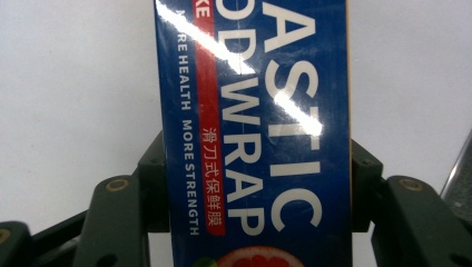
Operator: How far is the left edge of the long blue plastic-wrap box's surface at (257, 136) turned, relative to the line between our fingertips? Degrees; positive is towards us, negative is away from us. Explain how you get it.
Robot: Normal (right, down, forward): (0.00, 0.13, -0.99)
Line between the fingertips: (1.00, 0.01, 0.01)
Result: 0
